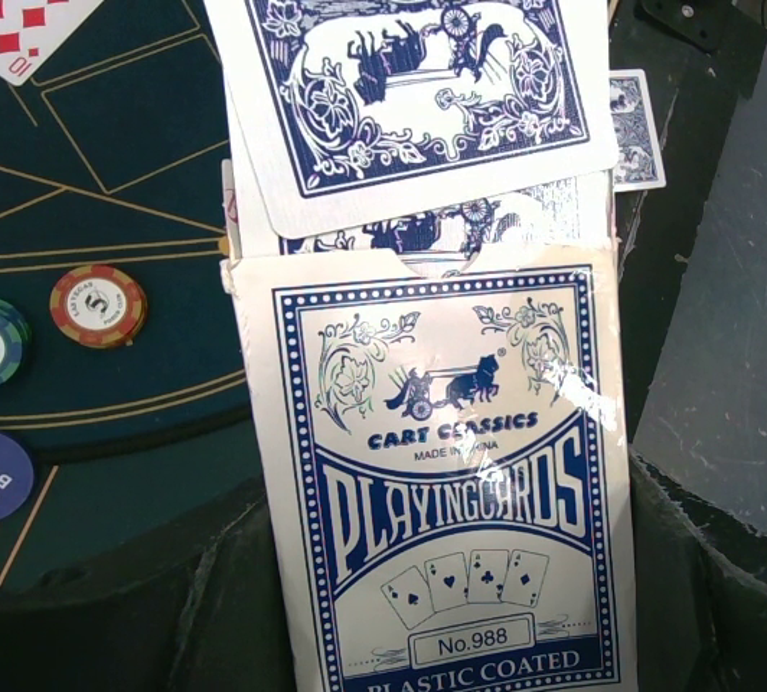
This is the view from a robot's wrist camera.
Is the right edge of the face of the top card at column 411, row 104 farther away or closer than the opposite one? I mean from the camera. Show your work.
Normal (right, down, forward): (0.11, 0.03, -0.99)
Result: Farther away.
